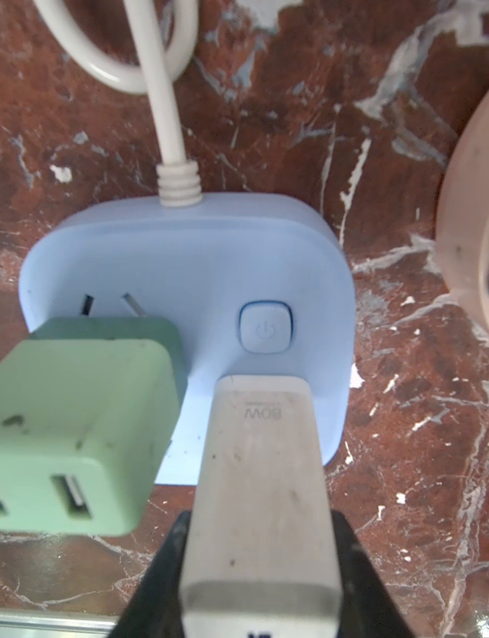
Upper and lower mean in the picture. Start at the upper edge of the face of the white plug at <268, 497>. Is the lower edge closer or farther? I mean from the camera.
closer
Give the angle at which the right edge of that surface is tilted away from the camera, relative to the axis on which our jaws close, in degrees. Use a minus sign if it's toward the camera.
3
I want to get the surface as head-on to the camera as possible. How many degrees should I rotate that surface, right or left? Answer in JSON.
{"turn": "left", "degrees": 5}
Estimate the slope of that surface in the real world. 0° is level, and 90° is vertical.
89°
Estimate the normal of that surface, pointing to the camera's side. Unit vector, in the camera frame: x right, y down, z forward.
x=0.04, y=-0.85, z=-0.52
